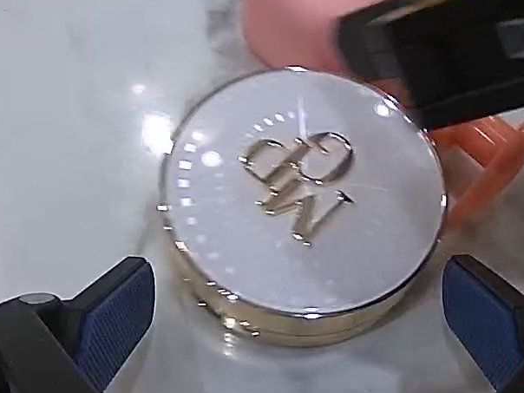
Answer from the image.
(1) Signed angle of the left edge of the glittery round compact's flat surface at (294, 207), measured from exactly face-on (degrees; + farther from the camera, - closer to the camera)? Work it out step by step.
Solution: Normal (right, down, forward): [0.04, -0.47, -0.88]
Result: -5
